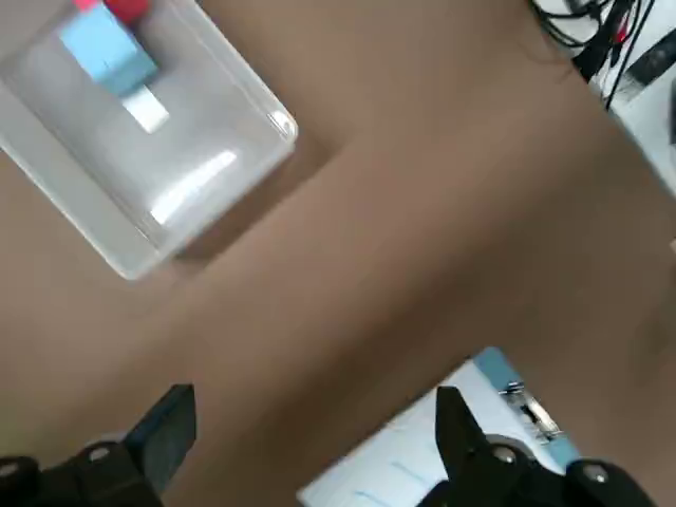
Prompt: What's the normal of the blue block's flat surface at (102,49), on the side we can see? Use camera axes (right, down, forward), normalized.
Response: (0.05, 0.09, -0.99)

